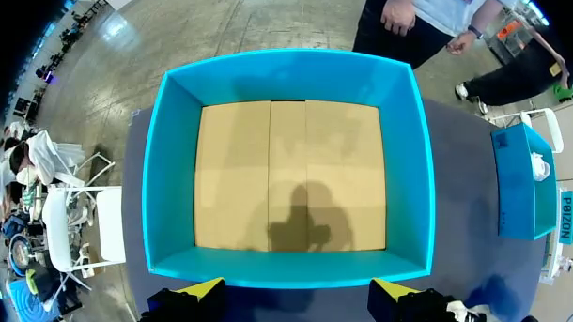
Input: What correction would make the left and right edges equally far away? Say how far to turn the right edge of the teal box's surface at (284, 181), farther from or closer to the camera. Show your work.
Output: Normal (right, down, forward): [-0.05, -0.23, -0.97]
Result: turn it farther from the camera by 4°
